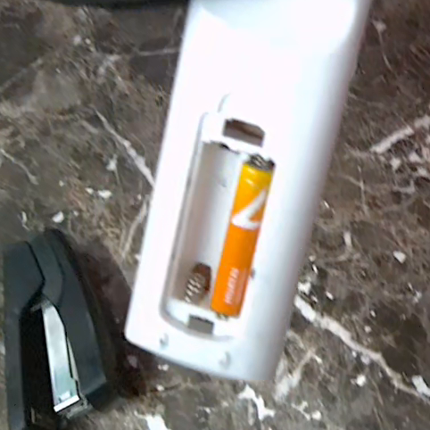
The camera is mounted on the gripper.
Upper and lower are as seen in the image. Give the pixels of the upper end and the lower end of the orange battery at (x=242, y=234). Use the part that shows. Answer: (x=260, y=156) and (x=223, y=315)
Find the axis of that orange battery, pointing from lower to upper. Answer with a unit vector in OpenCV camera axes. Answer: (0.21, -0.93, -0.31)
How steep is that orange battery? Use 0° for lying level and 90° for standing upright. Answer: 37 degrees
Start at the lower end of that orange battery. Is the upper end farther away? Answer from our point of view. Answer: No
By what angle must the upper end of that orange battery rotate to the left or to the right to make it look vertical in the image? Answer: Turn it to the left by 13 degrees
